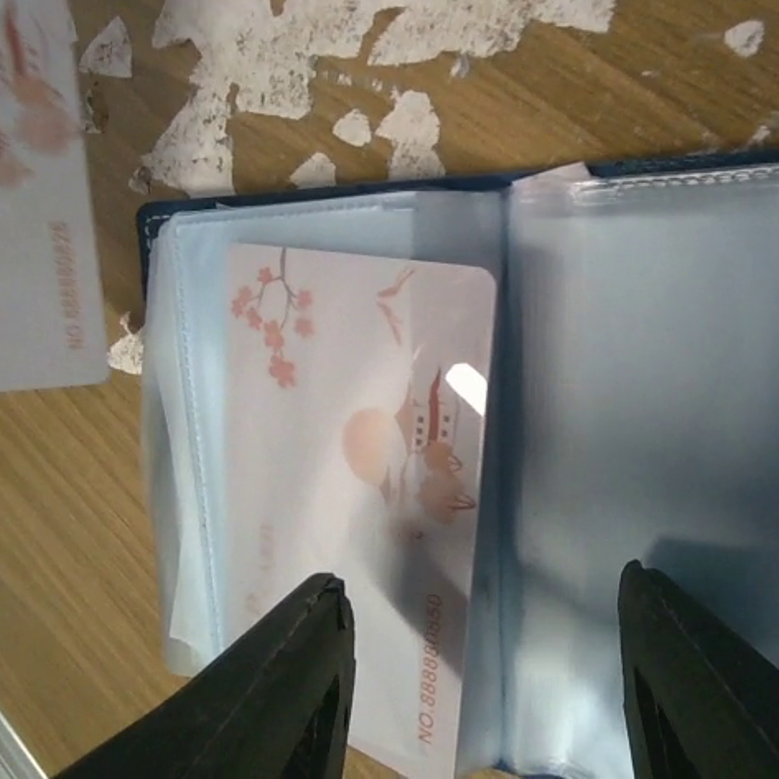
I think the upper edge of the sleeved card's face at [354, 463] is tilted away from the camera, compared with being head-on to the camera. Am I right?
No
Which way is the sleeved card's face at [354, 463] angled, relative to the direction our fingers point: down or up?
Up
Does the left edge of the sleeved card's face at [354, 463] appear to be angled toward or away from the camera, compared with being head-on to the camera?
Away from the camera
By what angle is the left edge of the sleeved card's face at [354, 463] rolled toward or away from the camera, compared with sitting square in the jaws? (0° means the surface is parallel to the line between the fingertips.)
28 degrees away from the camera
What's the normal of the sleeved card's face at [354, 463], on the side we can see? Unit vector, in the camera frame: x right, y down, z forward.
x=-0.59, y=0.17, z=-0.79
